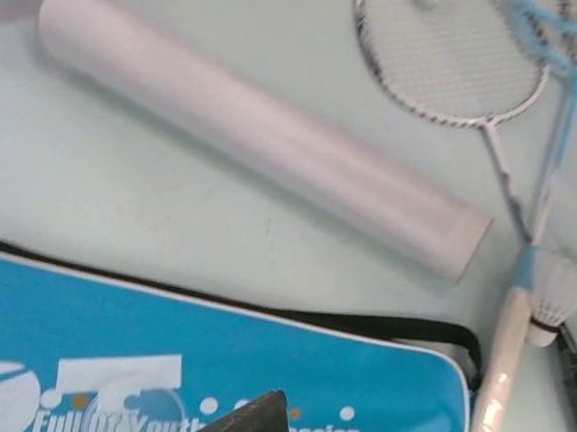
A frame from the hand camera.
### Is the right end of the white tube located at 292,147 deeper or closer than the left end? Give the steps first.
Ends: right 475,249; left 41,7
Axis, left to right (right, down, forward): (0.84, 0.45, -0.31)
Result: closer

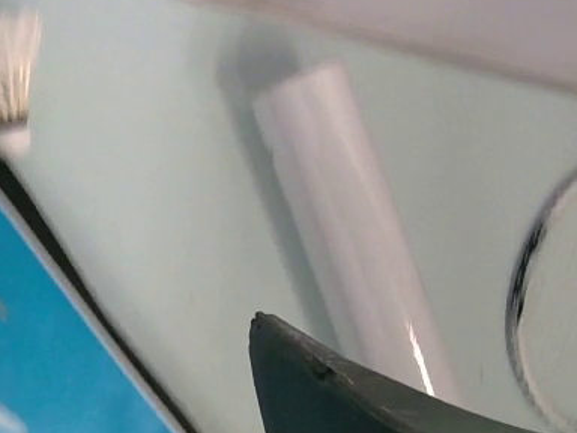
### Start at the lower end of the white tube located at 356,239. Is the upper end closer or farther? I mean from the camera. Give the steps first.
Ends: upper 294,76; lower 420,412
Axis, lower to upper (right, down, forward): (-0.35, -0.93, -0.10)
Result: closer

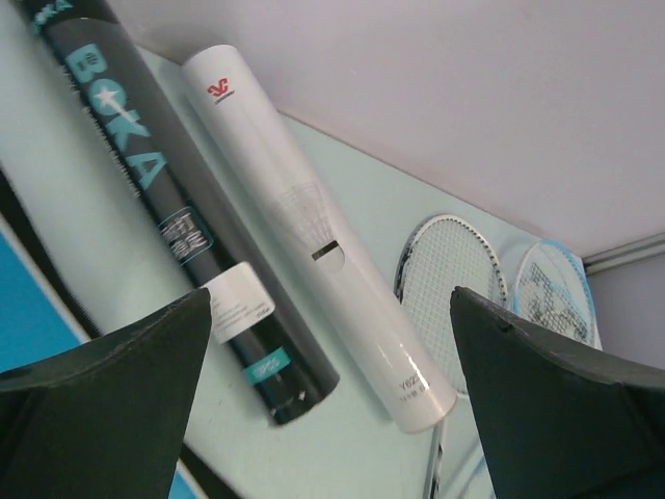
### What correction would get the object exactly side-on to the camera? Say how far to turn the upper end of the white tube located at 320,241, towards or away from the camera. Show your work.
Ends: upper 201,51; lower 435,424
Axis, lower to upper (right, down, forward): (-0.53, -0.85, 0.03)
Result: turn it towards the camera by 5°

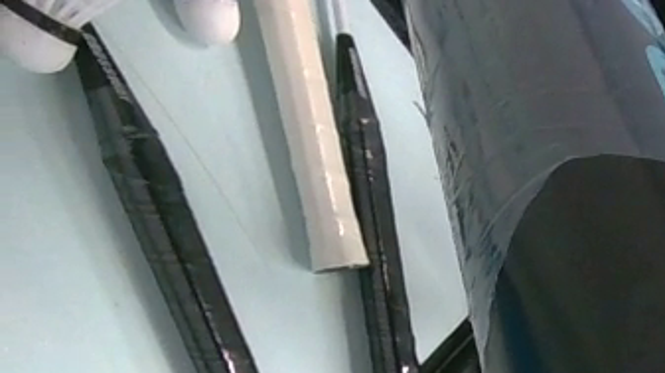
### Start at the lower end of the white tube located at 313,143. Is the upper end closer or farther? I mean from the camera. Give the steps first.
Ends: upper 284,0; lower 339,269
Axis, lower to upper (right, down, forward): (-0.14, -0.98, 0.10)
Result: farther

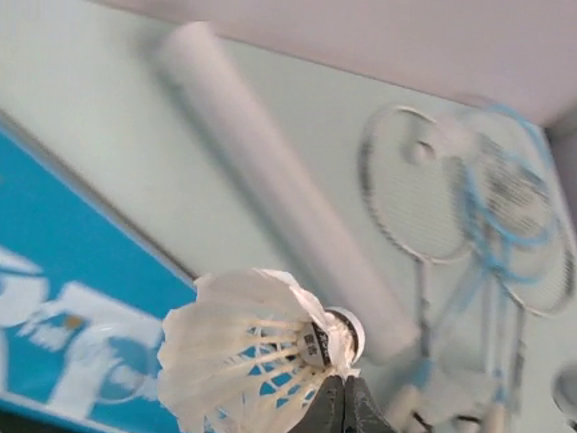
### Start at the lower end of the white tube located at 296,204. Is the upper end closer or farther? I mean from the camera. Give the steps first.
Ends: upper 172,33; lower 402,351
Axis, lower to upper (right, down, forward): (-0.59, -0.80, 0.12)
Result: farther

